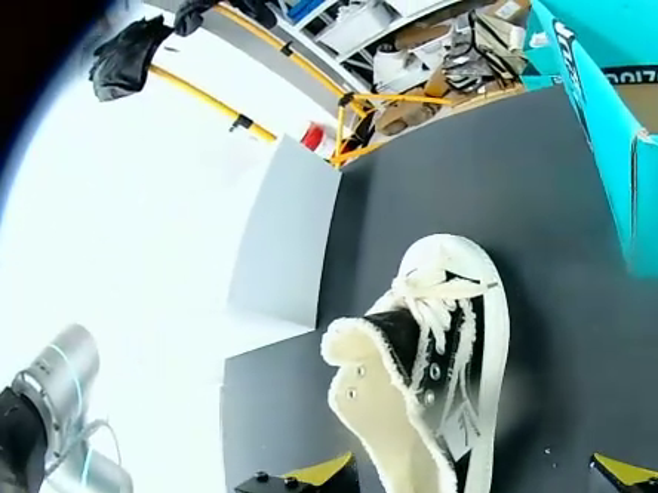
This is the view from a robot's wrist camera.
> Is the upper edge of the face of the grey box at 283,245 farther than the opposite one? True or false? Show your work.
Normal (right, down, forward): [0.67, -0.30, -0.68]
Result: True
